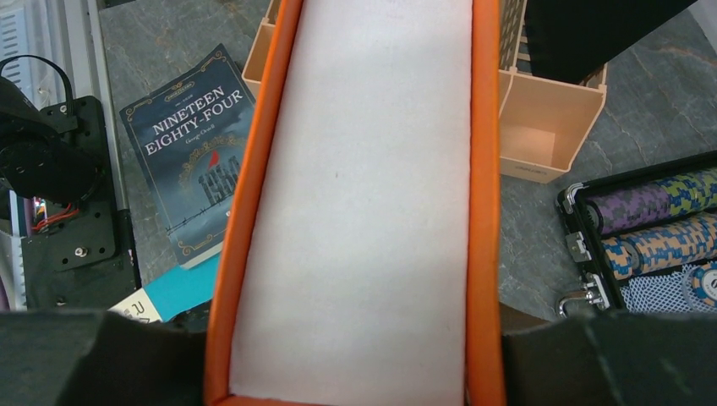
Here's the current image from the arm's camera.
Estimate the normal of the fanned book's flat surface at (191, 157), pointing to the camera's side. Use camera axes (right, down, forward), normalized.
[-0.14, -0.30, -0.95]
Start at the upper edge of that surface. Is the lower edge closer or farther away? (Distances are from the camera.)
closer
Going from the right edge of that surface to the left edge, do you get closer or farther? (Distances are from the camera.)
farther
